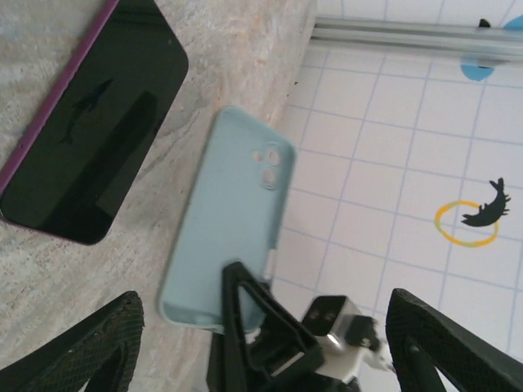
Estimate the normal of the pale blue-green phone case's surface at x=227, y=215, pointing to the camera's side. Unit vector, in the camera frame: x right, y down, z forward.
x=0.61, y=-0.11, z=-0.79

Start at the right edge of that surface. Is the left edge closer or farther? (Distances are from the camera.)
Closer

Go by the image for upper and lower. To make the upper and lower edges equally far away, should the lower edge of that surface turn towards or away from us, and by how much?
Turn it 4° away from us

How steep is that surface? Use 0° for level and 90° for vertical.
38°

